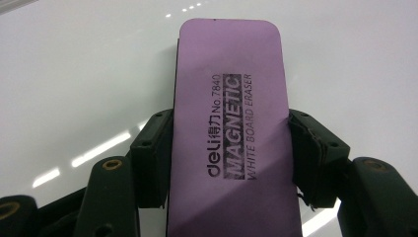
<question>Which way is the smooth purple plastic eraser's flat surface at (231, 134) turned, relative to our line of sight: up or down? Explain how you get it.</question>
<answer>Normal (right, down, forward): (0.03, -0.29, -0.96)
Result: Up</answer>
